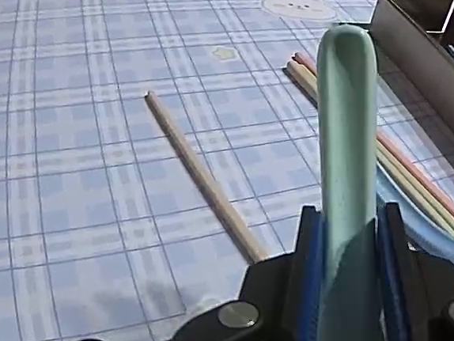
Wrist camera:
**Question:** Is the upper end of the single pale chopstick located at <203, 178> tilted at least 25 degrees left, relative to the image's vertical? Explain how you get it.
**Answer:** Ends: upper <148, 92>; lower <261, 262>
Result: yep

